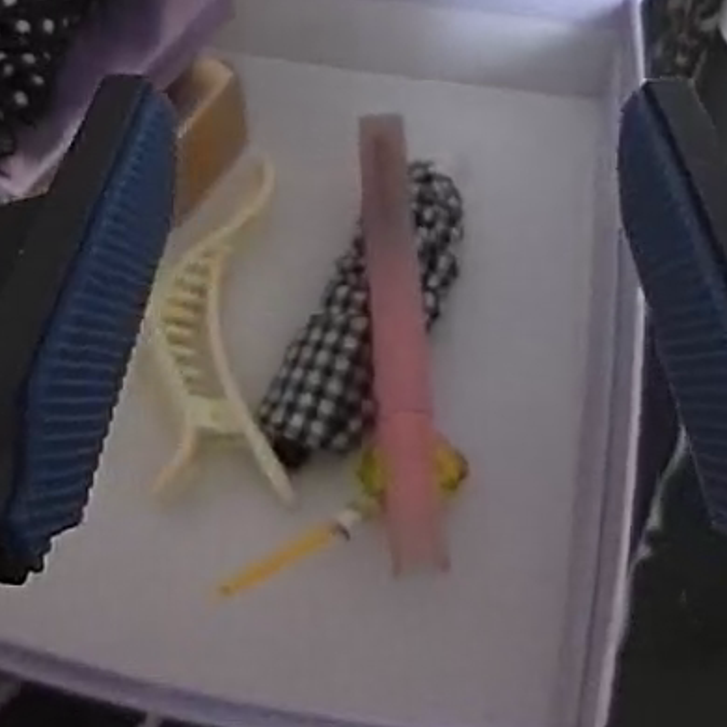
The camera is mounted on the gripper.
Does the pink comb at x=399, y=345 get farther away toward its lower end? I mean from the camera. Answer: no
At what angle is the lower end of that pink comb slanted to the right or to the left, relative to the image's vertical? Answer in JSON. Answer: {"direction": "right", "degrees": 4}
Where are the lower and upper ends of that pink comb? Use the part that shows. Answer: x=417, y=572 and x=381, y=115
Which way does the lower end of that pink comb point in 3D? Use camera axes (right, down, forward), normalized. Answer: (0.05, 0.92, -0.39)
